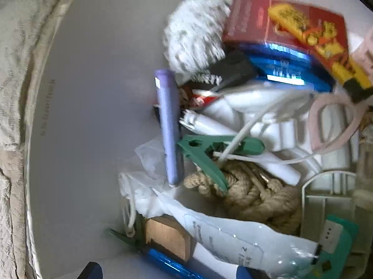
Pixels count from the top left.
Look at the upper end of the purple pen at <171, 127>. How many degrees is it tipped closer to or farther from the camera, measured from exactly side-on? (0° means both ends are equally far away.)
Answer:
1 deg closer
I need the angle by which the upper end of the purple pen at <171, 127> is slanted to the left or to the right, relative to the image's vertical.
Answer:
5 deg left
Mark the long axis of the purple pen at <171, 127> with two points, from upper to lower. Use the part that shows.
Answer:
<166, 68> and <176, 186>
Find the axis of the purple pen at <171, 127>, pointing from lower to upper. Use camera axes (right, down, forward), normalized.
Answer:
[-0.06, -0.99, -0.09]
